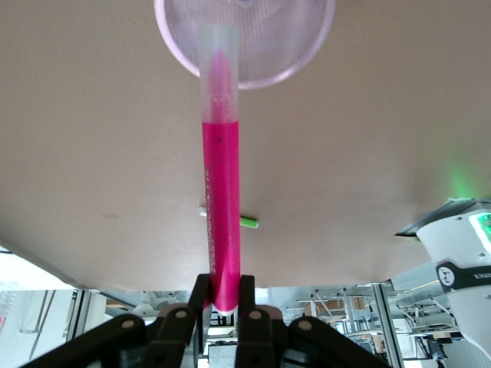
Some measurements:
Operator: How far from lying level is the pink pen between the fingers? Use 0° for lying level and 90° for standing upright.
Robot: 37°
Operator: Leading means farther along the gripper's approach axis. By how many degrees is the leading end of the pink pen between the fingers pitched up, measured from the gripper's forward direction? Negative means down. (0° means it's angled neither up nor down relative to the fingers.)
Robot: -75
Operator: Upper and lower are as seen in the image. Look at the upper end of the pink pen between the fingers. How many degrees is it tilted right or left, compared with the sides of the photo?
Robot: Left by 2°
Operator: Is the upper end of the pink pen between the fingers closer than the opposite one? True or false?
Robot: True
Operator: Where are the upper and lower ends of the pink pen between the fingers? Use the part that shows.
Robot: [218, 25] and [226, 314]
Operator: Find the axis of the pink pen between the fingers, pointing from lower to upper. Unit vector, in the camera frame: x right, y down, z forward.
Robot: [0.00, -0.93, -0.37]
